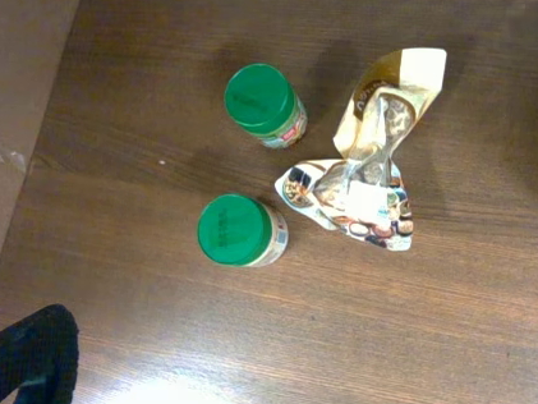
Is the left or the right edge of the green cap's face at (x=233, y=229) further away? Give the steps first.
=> Normal (right, down, forward): [-0.32, -0.13, -0.94]
Result: the left edge
